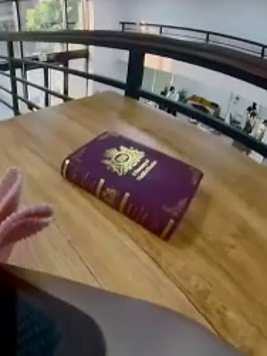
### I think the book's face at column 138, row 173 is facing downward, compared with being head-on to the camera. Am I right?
no

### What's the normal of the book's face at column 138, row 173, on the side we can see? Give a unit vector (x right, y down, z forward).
x=0.22, y=-0.75, z=-0.62

